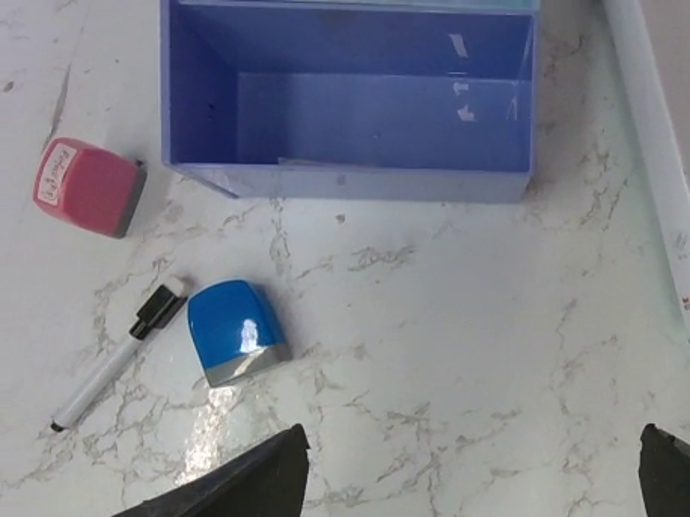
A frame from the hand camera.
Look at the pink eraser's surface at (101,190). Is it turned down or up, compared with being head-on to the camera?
Down.
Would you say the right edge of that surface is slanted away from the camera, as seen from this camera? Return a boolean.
True
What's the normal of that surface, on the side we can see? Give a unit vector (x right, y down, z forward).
[0.89, 0.32, -0.34]
